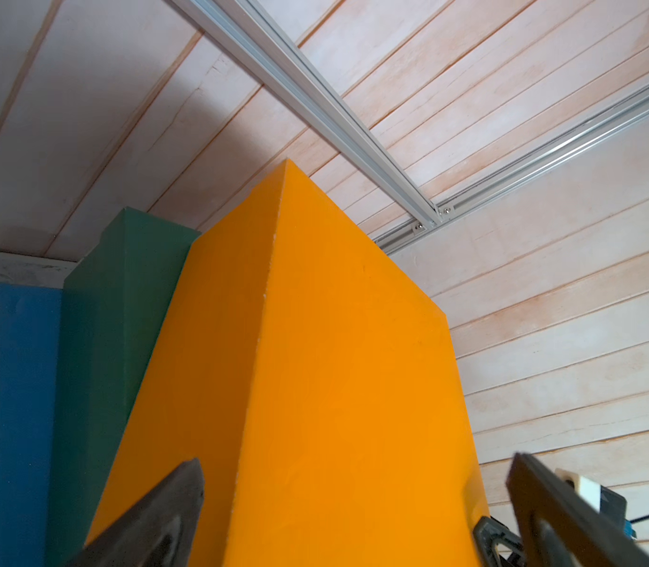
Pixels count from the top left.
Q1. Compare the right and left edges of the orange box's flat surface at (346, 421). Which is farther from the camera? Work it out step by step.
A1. Normal (right, down, forward): [0.73, -0.38, -0.57]
Result: Right

